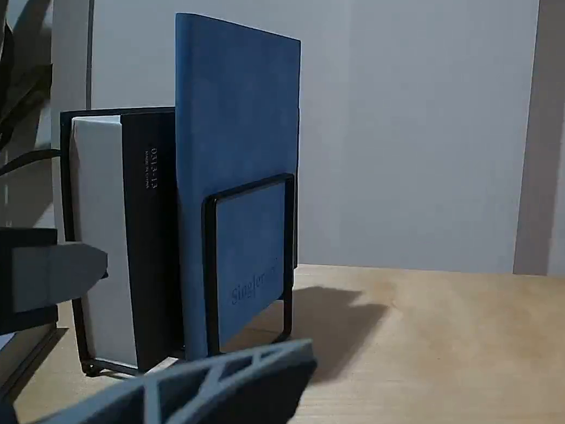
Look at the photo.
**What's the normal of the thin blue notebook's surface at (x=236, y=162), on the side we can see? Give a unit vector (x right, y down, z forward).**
[0.91, 0.10, -0.40]

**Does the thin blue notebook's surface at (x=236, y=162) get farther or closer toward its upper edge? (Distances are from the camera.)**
Closer.

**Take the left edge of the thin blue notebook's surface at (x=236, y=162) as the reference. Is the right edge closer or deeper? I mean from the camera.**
Deeper.

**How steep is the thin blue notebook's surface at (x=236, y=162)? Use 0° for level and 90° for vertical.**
90°.

